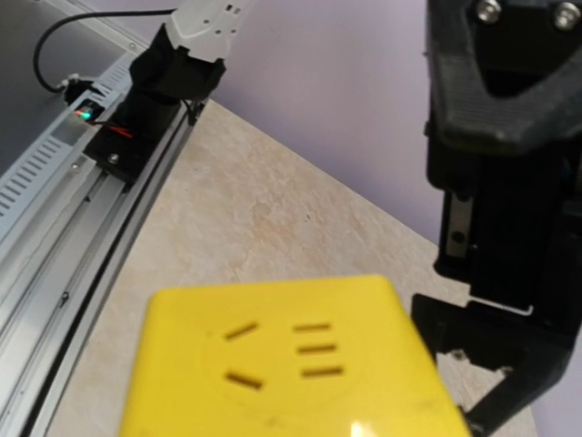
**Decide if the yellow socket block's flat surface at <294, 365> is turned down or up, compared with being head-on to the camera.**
Up

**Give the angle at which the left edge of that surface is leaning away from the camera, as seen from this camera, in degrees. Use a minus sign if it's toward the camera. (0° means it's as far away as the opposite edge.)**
-2

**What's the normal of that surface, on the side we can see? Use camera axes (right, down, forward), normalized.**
[0.02, -0.89, -0.45]

